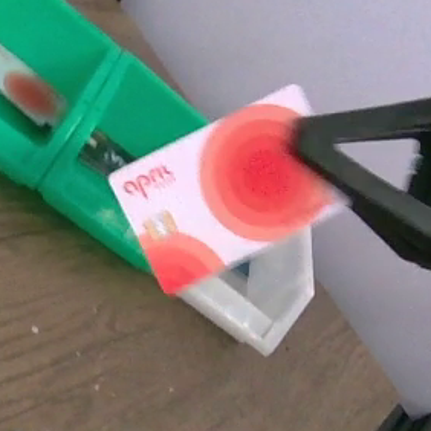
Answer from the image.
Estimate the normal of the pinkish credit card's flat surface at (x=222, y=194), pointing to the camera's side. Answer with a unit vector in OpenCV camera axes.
x=0.15, y=-0.09, z=-0.98
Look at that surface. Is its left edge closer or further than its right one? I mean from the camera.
closer
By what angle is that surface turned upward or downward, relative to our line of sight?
7 deg up
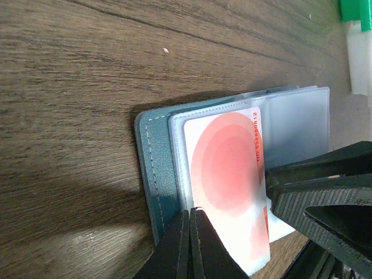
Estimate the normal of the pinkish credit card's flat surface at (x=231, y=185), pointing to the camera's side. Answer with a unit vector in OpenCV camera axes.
x=0.63, y=0.03, z=-0.77
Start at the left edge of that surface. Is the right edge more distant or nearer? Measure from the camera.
more distant
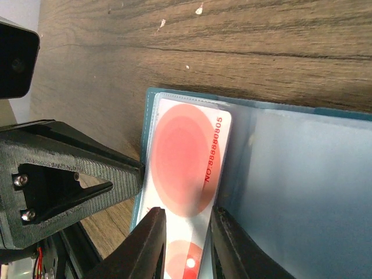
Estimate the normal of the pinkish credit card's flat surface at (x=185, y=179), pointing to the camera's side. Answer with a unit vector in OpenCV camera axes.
x=-0.72, y=-0.05, z=-0.69
